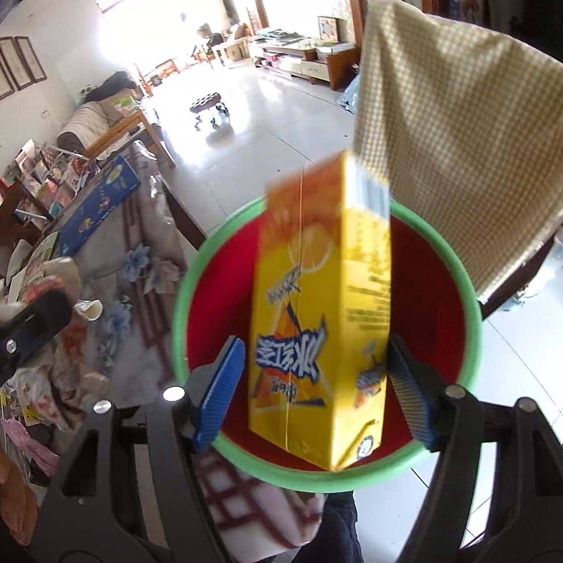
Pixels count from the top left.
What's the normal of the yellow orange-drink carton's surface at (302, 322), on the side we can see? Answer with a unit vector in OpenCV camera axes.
[-0.74, -0.14, -0.65]
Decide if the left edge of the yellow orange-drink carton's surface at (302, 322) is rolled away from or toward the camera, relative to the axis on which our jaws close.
Away.
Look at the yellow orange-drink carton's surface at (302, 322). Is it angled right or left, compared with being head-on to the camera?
Left.
